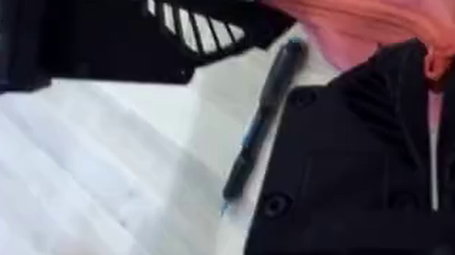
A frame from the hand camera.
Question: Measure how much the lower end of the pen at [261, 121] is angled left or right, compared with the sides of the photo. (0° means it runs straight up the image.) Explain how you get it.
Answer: Ends: lower [222, 213]; upper [297, 38]
Result: 23 degrees left

